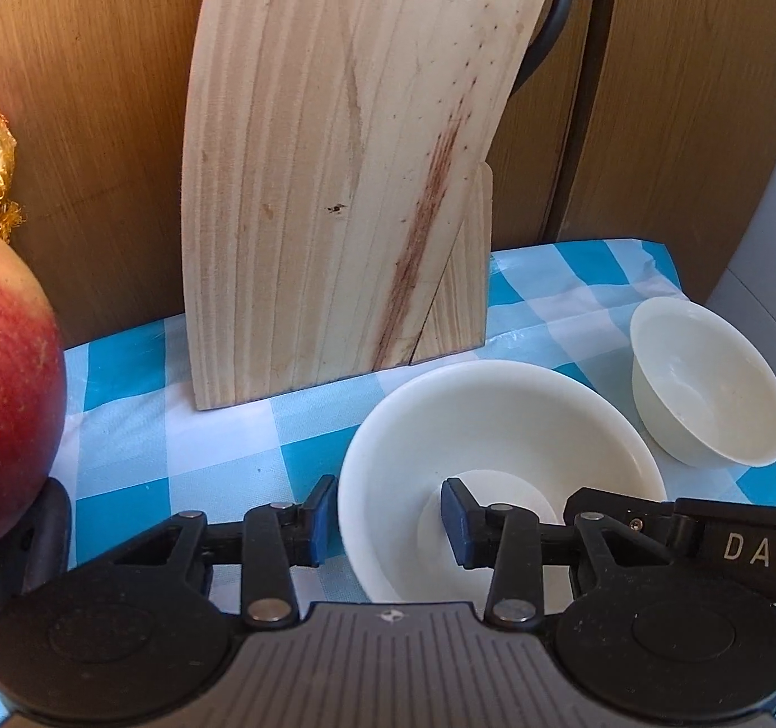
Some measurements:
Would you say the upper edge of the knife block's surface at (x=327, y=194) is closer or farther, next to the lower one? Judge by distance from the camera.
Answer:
Closer
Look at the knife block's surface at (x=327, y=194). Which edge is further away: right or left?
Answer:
Right
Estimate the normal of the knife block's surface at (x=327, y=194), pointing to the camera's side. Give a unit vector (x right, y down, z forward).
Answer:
(0.33, 0.70, -0.63)
